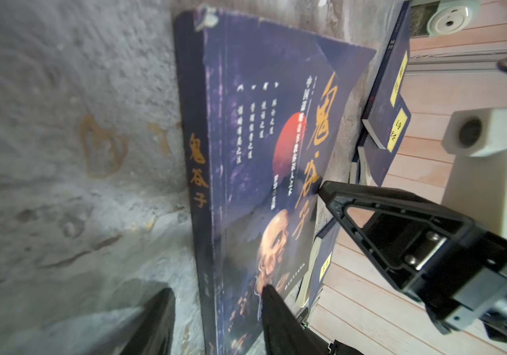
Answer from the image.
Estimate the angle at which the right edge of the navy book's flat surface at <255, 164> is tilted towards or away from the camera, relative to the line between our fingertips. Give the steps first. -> Normal (right, down, forward): x=0.80, y=0.31, z=-0.51
Line between the fingertips: x=0.99, y=0.00, z=0.17
Result: 45° away
